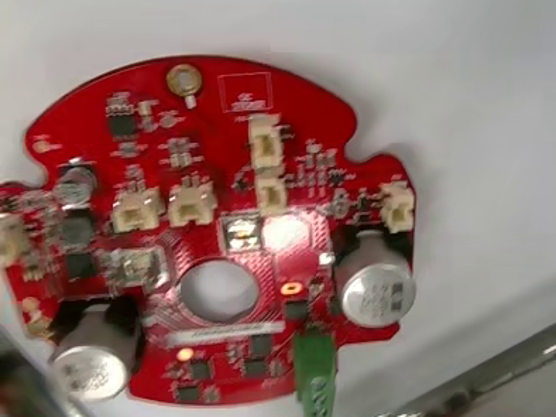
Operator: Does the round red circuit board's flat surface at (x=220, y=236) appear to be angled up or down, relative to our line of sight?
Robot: down
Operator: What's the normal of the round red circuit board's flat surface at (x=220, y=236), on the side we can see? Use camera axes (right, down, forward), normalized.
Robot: [0.05, 0.46, -0.88]
